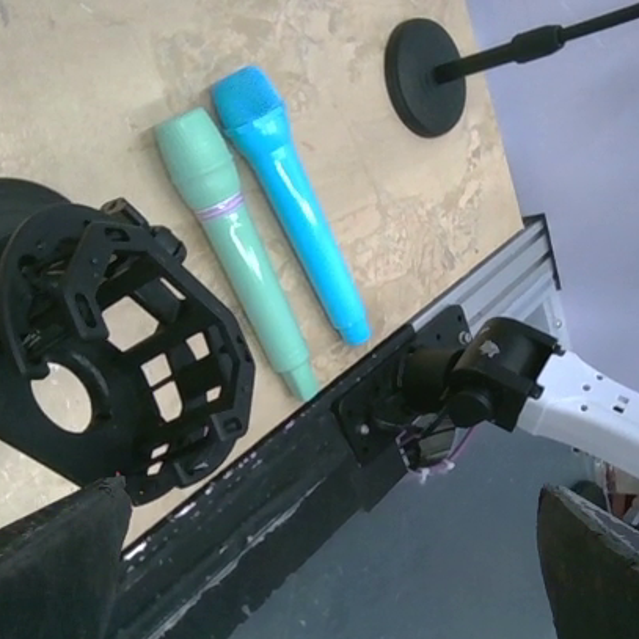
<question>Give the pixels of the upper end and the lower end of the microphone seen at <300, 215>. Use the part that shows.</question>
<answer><233, 73> and <361, 343></answer>
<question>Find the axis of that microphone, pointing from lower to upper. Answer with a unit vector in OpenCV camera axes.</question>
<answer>(-0.40, -0.81, -0.43)</answer>
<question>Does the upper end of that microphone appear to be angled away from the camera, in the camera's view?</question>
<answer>No</answer>
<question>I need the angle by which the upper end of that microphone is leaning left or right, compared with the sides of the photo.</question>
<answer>Left by 25°</answer>
